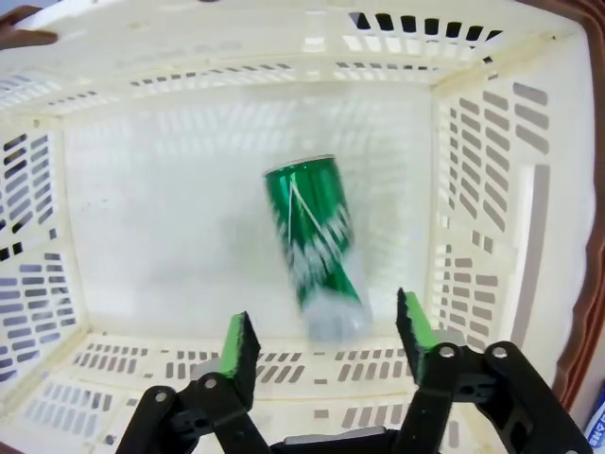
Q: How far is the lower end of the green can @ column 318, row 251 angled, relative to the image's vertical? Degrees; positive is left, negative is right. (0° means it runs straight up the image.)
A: -14
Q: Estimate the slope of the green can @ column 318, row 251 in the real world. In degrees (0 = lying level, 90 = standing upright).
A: 3 degrees
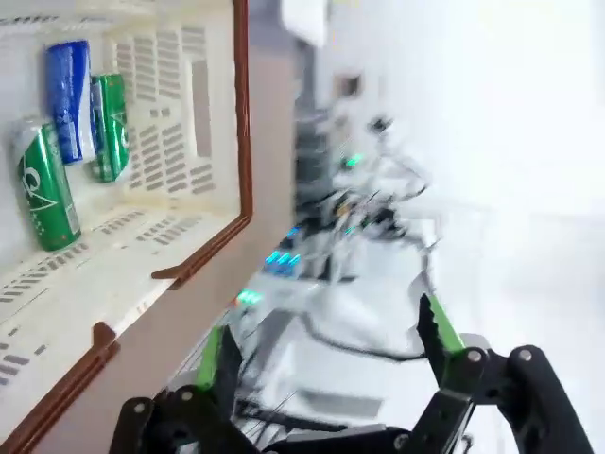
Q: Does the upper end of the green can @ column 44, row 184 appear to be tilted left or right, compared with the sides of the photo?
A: left
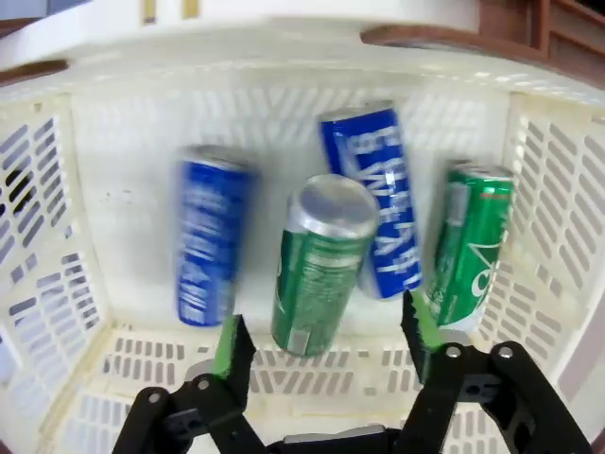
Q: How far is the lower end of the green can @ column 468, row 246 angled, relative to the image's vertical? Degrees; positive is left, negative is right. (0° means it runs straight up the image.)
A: 11
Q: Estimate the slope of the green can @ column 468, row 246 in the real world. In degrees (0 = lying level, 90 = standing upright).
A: 3 degrees
